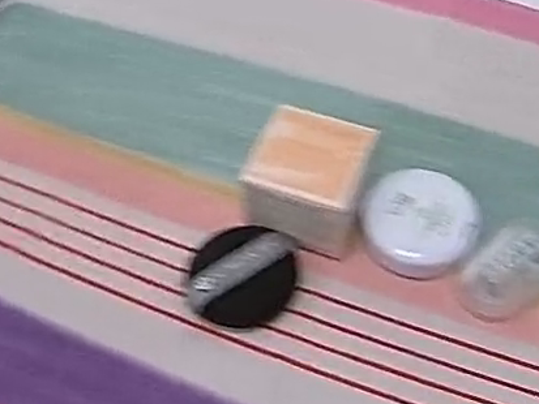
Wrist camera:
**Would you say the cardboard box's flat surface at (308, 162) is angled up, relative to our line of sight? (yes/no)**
Yes.

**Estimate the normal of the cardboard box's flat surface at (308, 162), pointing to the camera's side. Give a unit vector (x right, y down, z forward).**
x=-0.07, y=-0.55, z=-0.83

